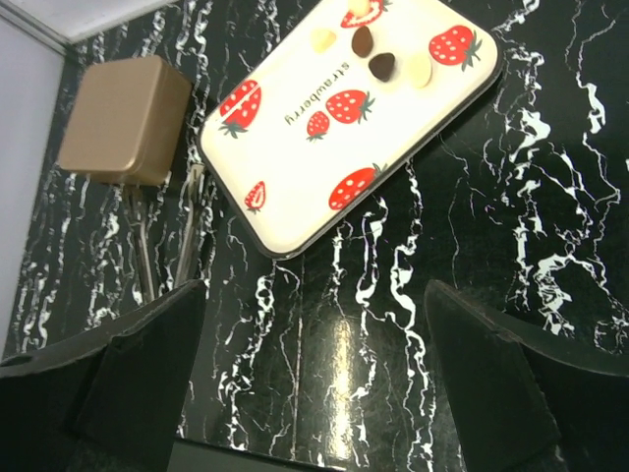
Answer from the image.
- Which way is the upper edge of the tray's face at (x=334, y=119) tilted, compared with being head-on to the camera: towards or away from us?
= away
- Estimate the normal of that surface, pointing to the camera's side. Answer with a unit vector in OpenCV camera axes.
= [-0.43, -0.22, -0.88]
